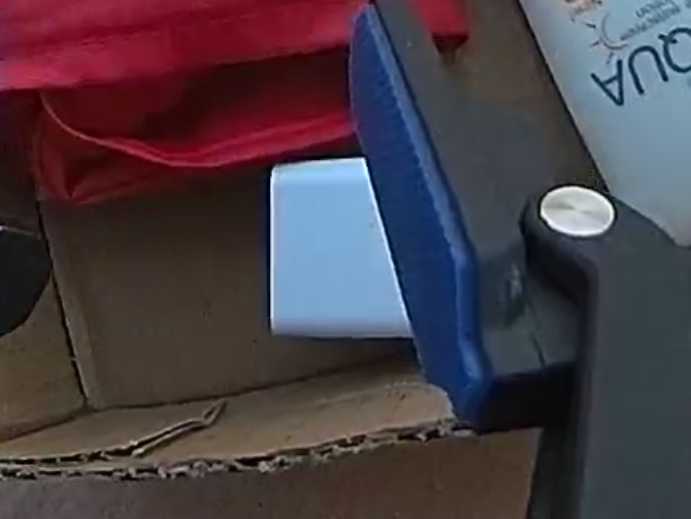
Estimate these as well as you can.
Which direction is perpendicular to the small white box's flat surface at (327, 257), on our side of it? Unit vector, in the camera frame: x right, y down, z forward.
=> x=-0.23, y=0.06, z=-0.97
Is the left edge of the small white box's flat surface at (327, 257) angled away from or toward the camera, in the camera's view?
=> Away
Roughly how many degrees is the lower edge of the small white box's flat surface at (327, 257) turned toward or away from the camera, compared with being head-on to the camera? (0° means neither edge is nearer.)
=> Away by 4°
